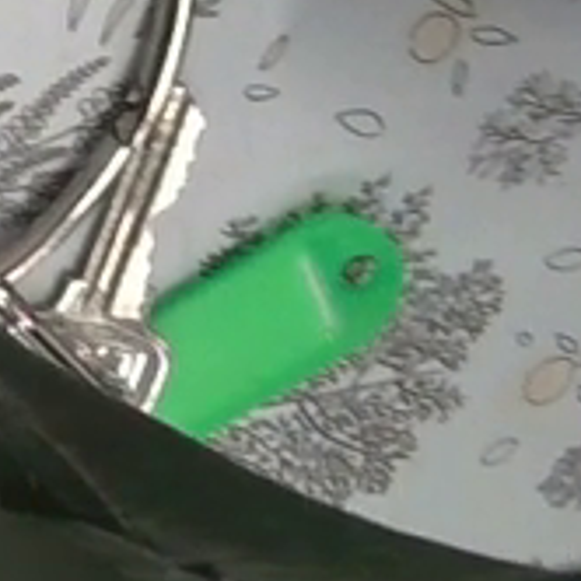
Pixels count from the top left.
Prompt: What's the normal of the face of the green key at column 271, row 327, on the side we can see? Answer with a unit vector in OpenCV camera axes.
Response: (0.52, 0.40, -0.76)

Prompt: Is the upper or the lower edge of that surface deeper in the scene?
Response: lower

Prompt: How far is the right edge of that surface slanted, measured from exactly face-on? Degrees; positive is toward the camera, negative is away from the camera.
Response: -34

